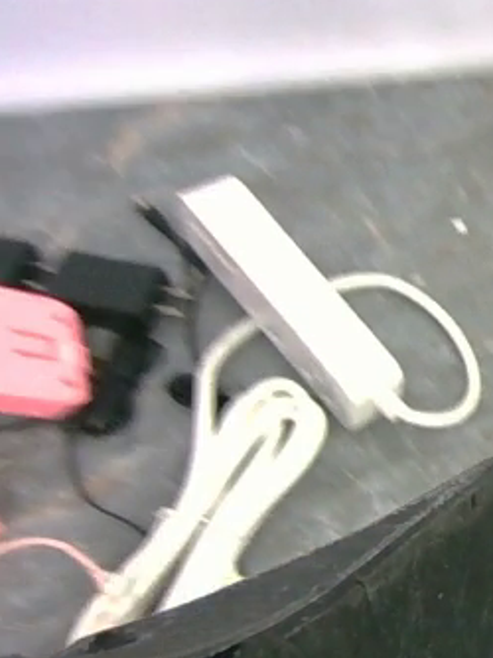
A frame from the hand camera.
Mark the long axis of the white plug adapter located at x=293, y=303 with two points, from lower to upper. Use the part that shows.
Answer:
x=387, y=409 and x=188, y=184
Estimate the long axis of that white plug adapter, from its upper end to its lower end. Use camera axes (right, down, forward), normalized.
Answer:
x=0.52, y=0.70, z=-0.50
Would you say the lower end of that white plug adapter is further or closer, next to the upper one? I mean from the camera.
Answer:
closer
